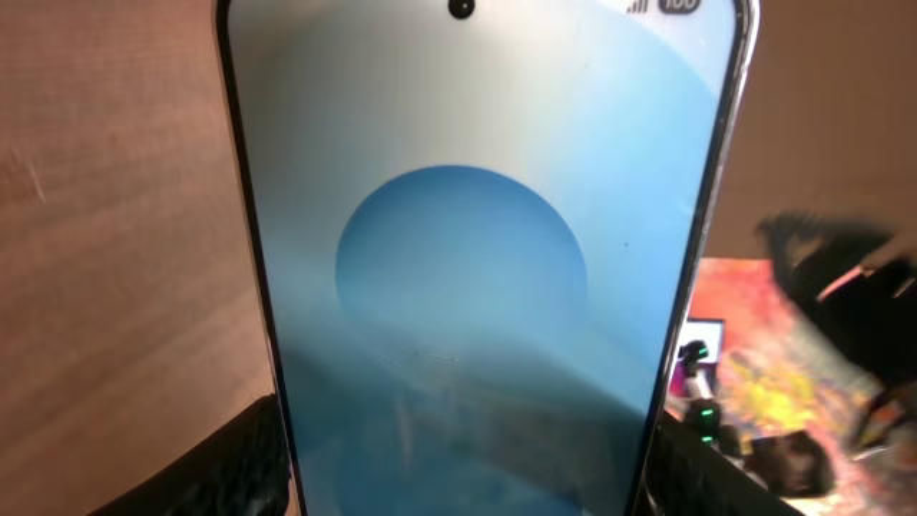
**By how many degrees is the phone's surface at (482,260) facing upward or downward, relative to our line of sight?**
down by 21 degrees

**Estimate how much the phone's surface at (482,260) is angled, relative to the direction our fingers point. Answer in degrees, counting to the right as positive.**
-4

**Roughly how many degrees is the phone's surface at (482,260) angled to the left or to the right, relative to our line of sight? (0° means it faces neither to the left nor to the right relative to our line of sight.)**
left by 2 degrees

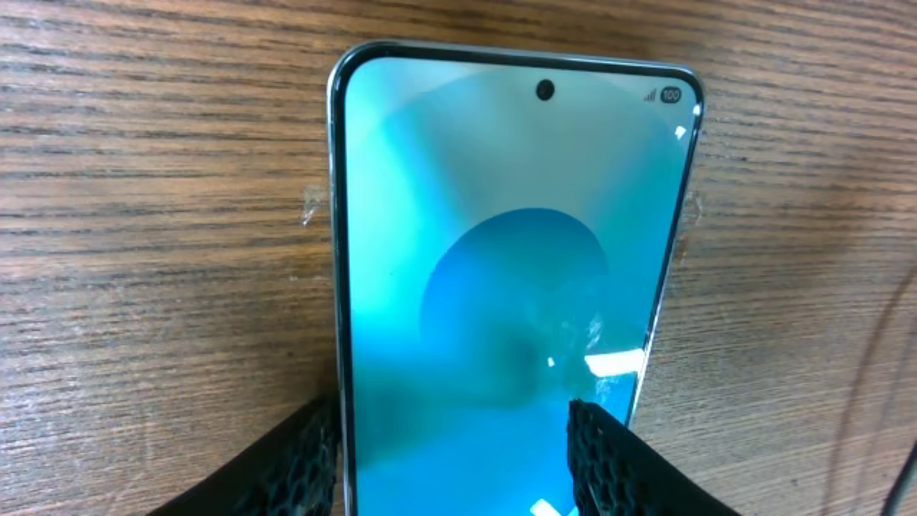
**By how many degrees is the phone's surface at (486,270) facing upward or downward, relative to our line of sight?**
down by 23 degrees

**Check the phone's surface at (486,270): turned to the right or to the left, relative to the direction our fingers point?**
right

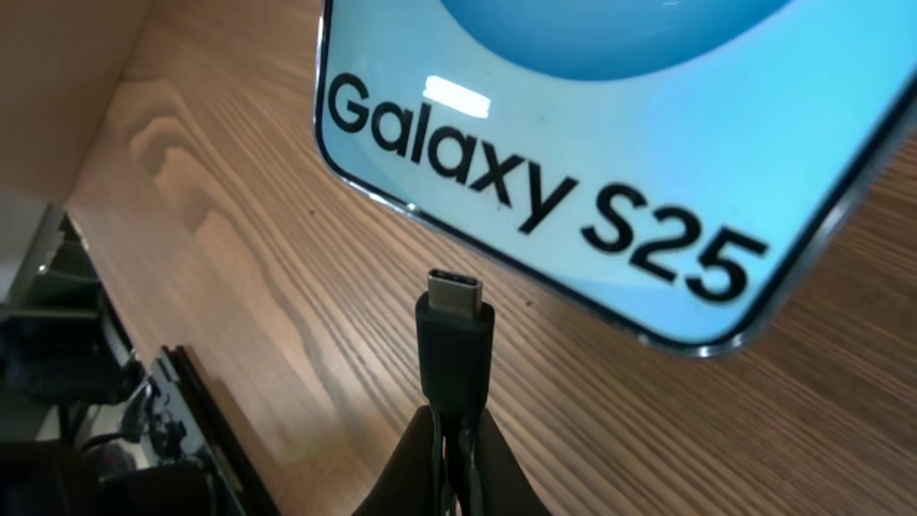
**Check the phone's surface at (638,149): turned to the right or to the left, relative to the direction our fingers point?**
left

